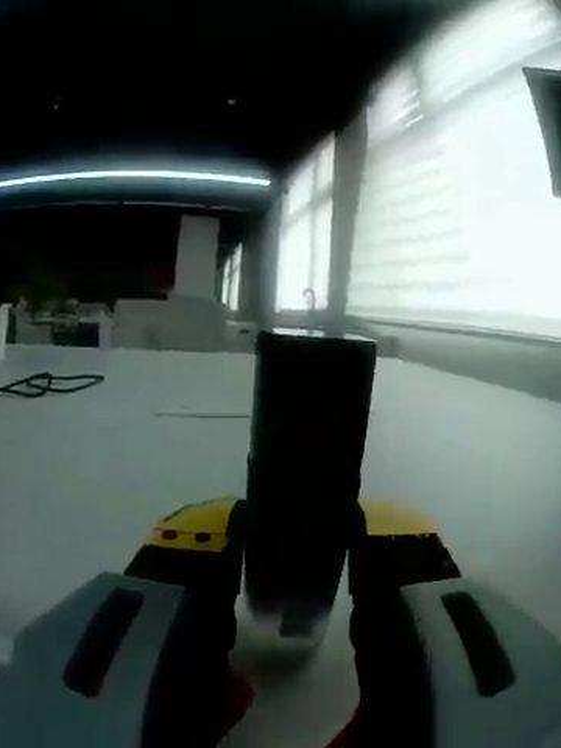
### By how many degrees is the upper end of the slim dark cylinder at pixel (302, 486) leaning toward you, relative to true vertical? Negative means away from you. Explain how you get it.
Ends: upper (313, 335); lower (287, 633)
Axis, lower to upper (right, down, forward): (0.06, -0.99, -0.11)
Up: (0.06, -0.98, -0.18)
Result: -4

